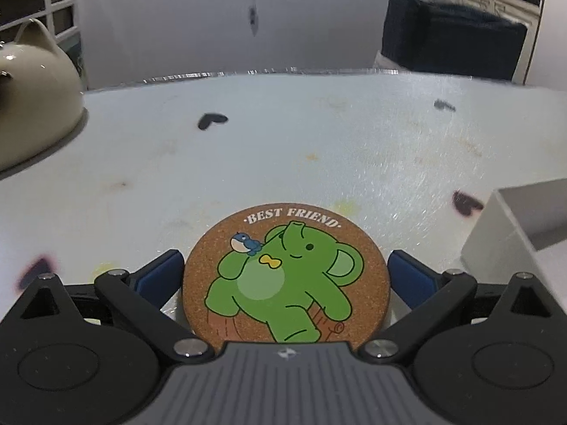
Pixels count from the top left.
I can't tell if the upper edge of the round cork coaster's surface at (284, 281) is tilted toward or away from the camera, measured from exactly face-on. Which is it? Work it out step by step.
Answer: Normal (right, down, forward): (0.01, -0.64, -0.77)
Result: Away from the camera.
